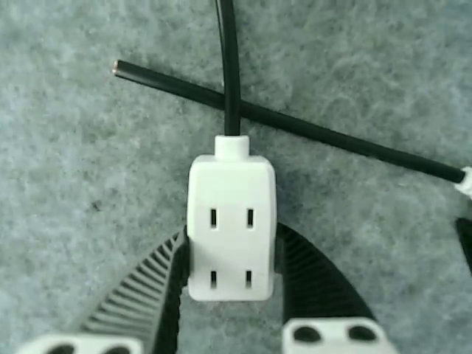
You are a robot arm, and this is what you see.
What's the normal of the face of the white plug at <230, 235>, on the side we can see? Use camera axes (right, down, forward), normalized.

x=-0.03, y=0.16, z=-0.99

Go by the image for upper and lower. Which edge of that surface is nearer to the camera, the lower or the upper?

upper

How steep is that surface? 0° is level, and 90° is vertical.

8°

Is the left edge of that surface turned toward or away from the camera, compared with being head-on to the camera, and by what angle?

away by 3°

